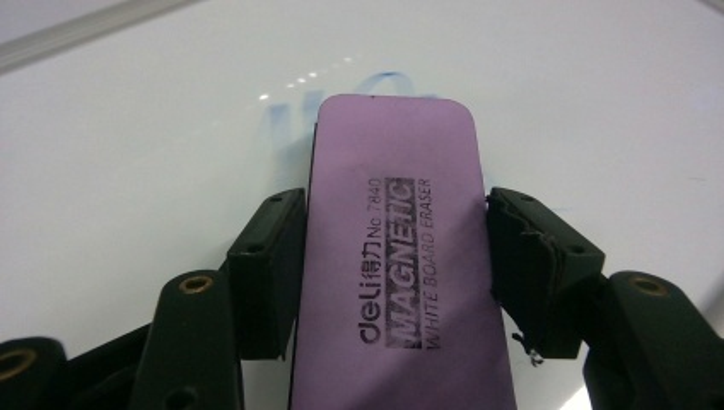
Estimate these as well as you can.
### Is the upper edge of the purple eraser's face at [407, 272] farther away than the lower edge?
yes

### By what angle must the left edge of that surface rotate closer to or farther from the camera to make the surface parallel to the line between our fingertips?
turn it 3° farther from the camera

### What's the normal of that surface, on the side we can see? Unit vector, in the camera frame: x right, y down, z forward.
(0.05, -0.45, -0.89)

